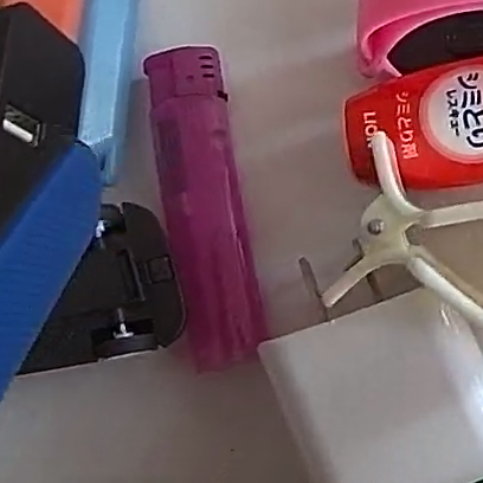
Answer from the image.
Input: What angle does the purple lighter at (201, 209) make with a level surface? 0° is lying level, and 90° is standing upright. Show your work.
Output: Ends: lower (238, 367); upper (173, 47)
Axis, upper to lower (right, down, forward): [0.20, 0.96, -0.19]
Up: [-0.26, -0.16, -0.95]
Result: 1°
